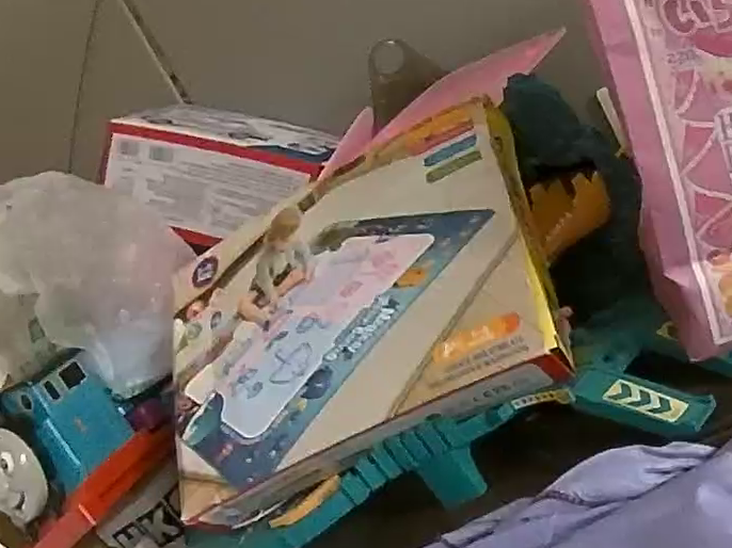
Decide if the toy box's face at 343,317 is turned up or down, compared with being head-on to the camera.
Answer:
up
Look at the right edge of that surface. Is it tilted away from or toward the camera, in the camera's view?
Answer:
toward
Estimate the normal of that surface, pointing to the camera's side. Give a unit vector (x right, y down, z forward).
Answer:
x=-0.55, y=-0.42, z=-0.72
